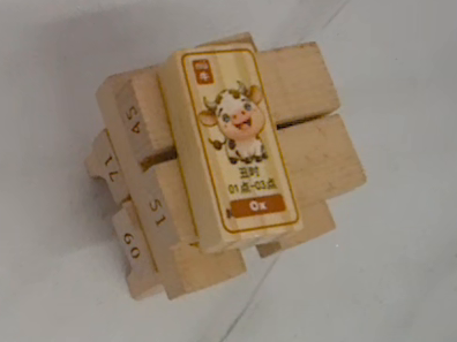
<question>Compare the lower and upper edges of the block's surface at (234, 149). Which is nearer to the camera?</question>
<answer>lower</answer>
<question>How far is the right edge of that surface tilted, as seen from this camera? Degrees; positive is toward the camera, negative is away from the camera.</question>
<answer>-30</answer>
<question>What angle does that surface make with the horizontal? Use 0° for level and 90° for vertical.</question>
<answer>0 degrees</answer>
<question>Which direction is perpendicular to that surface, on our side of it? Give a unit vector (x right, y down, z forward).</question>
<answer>[0.46, -0.33, -0.82]</answer>
